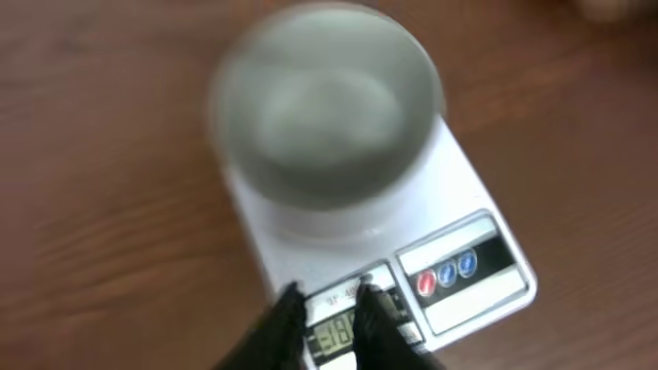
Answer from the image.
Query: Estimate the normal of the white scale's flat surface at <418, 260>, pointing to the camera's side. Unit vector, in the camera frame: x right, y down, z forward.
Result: (-0.06, -0.17, -0.98)
